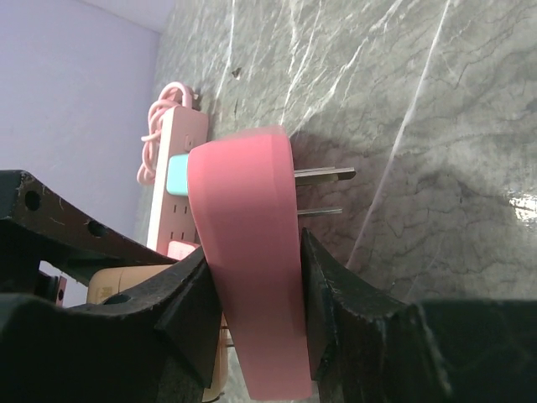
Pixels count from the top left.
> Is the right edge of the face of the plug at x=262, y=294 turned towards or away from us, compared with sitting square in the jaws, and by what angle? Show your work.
Normal (right, down, forward): x=-0.05, y=0.59, z=-0.81
Line between the fingertips: x=1.00, y=0.00, z=-0.03
Result: 1 deg towards
